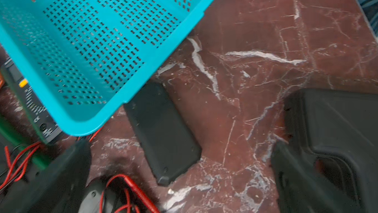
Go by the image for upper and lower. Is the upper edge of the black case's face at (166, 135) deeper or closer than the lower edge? Deeper
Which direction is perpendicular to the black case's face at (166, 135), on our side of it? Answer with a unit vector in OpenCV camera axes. (0.15, -0.41, -0.90)
